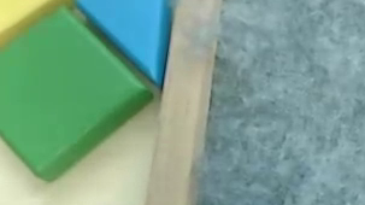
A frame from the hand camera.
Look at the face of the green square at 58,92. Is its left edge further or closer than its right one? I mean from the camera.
further
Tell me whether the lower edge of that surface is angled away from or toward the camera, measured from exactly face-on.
toward
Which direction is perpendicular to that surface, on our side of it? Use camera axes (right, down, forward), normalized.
x=-0.29, y=-0.37, z=-0.88
